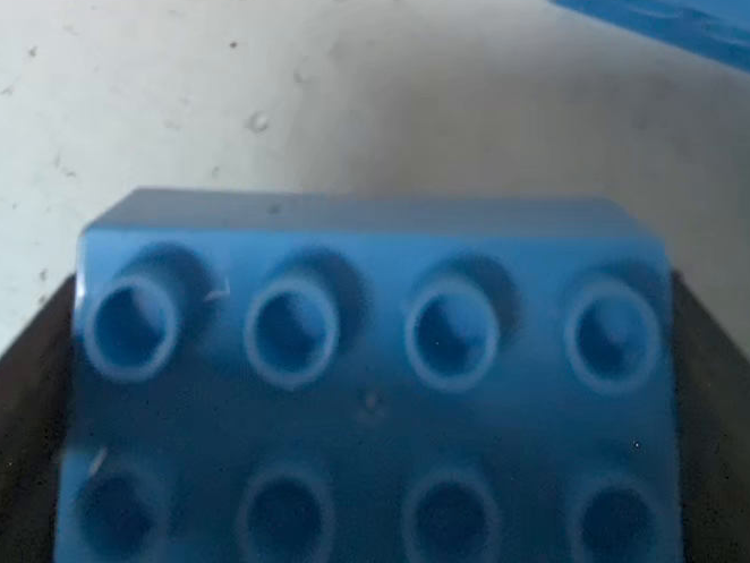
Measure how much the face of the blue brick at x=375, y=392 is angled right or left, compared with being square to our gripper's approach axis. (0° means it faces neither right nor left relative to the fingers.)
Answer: 2° right
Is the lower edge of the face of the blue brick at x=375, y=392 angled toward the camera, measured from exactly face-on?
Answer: no
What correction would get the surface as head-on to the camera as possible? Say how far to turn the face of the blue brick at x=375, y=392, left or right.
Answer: turn it 2° left
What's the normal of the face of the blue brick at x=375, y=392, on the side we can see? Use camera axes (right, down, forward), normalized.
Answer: [0.03, 0.27, -0.96]
